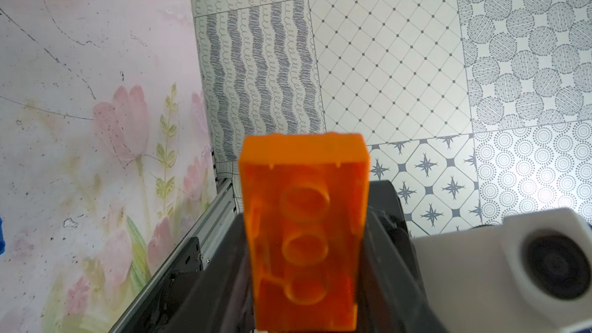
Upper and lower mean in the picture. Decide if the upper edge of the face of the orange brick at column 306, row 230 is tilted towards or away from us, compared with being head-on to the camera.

Towards.

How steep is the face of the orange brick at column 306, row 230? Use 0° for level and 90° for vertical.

85°.

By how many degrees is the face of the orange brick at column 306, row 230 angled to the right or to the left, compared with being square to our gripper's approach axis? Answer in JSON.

{"direction": "right", "degrees": 2}

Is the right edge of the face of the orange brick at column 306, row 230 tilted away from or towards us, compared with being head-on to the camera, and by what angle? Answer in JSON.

{"direction": "away", "degrees": 3}

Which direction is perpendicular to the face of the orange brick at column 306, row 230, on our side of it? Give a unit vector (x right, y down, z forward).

x=0.01, y=0.54, z=-0.84

